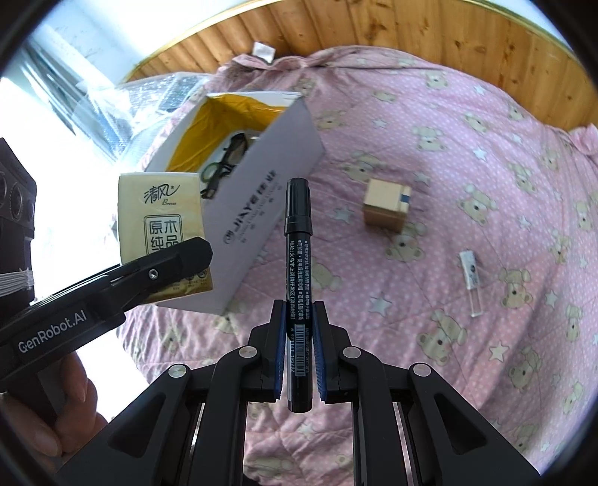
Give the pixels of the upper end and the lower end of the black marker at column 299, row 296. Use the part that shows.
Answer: column 297, row 178 and column 300, row 412
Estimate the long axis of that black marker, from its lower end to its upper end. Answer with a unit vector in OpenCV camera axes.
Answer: [-0.01, -0.95, 0.31]
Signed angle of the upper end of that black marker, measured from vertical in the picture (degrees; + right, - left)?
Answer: -1
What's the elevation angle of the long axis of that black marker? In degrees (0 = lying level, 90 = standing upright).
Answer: 3 degrees
